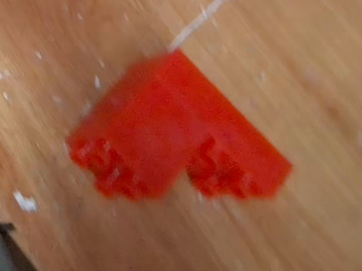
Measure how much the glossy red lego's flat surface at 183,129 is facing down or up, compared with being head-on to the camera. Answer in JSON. {"direction": "up", "degrees": 12}
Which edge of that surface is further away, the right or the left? Right
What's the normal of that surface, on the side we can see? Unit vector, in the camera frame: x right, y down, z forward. x=0.65, y=-0.14, z=-0.75
